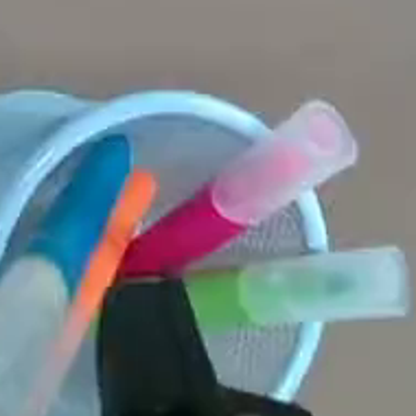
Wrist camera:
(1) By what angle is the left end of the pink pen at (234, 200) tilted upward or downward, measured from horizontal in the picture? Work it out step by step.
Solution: Ends: left (123, 278); right (345, 121)
Result: downward by 35°
